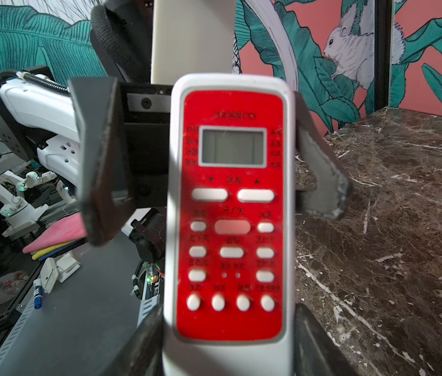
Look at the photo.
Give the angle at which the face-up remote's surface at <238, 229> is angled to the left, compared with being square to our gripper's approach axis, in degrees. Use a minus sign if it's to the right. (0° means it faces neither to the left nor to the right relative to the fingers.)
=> -4
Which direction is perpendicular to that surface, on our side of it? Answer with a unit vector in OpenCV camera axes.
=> (0.04, -0.10, -0.99)
